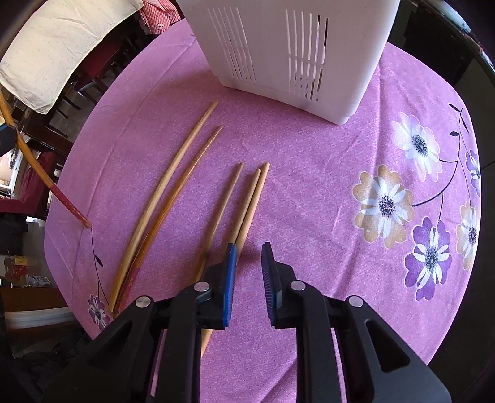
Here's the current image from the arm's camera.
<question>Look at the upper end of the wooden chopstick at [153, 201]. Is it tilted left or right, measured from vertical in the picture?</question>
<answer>right</answer>
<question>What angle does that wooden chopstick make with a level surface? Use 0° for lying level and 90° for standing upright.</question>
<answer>0°</answer>
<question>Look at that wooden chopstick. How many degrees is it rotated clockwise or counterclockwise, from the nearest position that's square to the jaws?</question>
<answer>30° clockwise</answer>
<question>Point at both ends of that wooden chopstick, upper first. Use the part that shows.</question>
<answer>[217, 100] and [110, 310]</answer>
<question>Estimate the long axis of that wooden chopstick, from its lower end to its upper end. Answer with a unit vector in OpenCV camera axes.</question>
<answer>(0.48, -0.87, 0.10)</answer>
